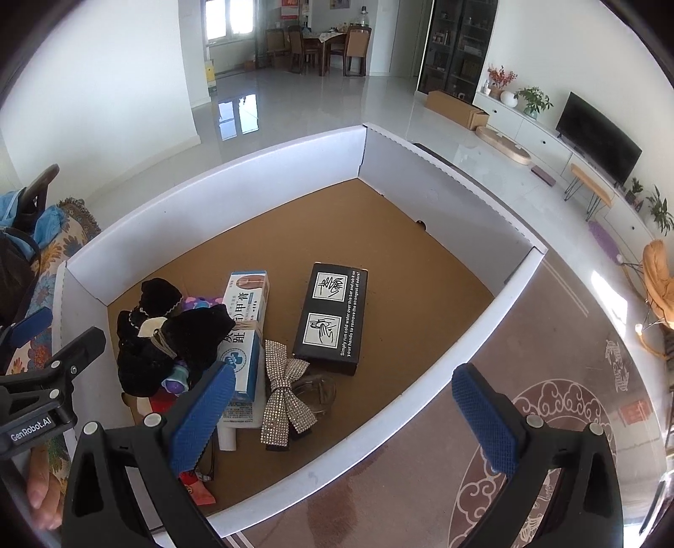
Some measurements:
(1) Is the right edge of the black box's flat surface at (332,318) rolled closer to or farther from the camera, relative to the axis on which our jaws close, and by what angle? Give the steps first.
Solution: Normal (right, down, forward): (0.03, -0.57, -0.82)
Line between the fingertips: (1.00, 0.00, -0.01)
Result: 2 degrees farther from the camera
